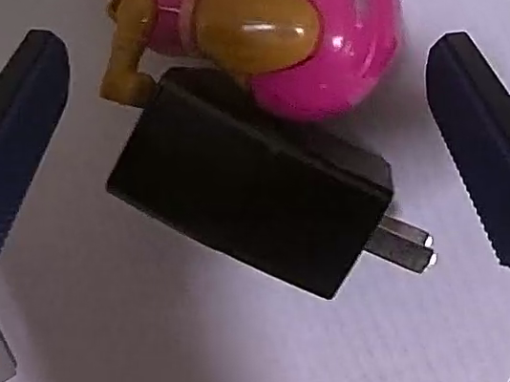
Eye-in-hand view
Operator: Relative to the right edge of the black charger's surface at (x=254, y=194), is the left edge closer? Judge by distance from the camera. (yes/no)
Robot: No
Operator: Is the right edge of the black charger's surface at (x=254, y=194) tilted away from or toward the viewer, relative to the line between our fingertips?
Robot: Toward the viewer
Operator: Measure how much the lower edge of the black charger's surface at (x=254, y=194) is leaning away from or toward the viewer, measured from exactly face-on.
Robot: Away from the viewer by 13°
